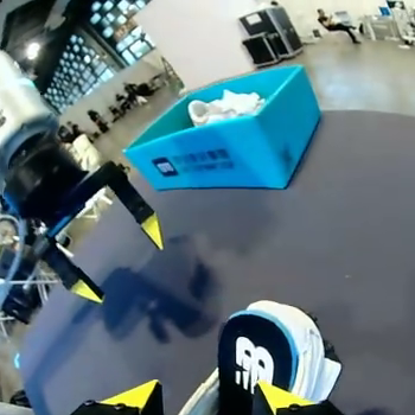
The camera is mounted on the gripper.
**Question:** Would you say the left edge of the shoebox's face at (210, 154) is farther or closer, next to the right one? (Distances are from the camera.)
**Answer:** Farther.

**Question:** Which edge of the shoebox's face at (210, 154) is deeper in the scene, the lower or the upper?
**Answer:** The lower edge.

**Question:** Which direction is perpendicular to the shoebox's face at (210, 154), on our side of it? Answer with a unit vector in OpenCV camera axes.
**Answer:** (-0.49, 0.72, -0.50)

